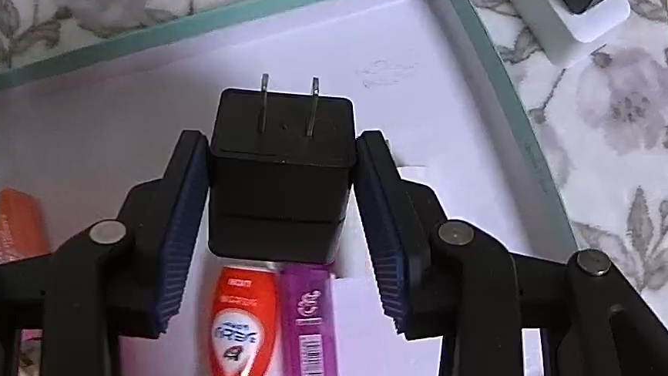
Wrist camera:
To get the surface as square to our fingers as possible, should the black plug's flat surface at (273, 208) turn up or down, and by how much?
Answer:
Turn it up by 15°
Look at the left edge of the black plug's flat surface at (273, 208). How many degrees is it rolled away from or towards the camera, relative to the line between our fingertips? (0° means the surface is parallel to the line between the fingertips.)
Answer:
Away from the camera by 4°
